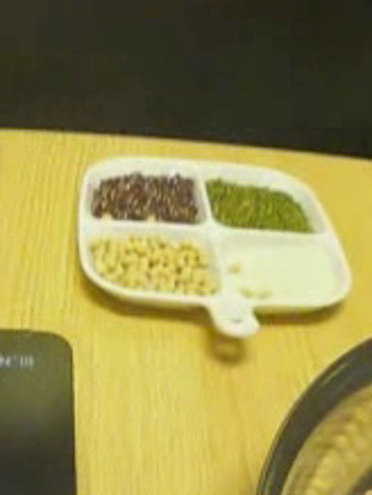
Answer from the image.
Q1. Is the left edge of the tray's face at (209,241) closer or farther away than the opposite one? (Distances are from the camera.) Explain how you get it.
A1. Normal (right, down, forward): [0.16, -0.81, -0.56]
Result: Closer.

